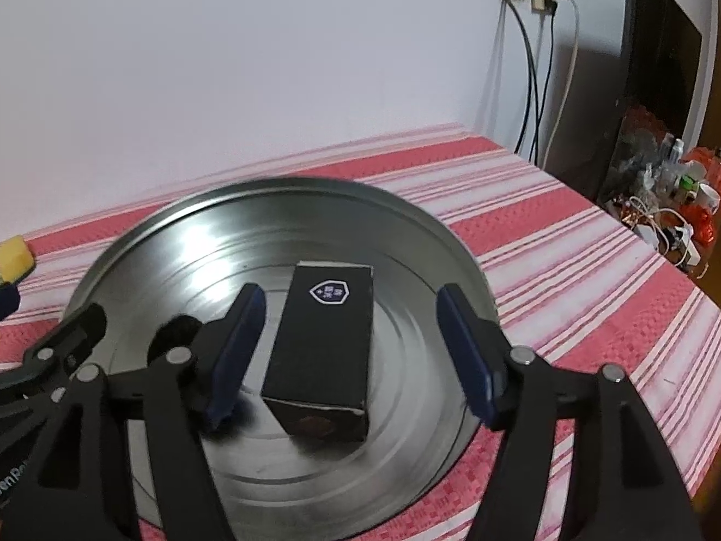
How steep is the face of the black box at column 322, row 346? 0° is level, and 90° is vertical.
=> 0 degrees
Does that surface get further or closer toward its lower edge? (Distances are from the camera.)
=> closer
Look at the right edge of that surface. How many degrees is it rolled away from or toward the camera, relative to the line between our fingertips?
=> 2 degrees toward the camera
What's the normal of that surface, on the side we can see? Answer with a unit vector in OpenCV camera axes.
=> x=-0.01, y=-0.71, z=-0.70
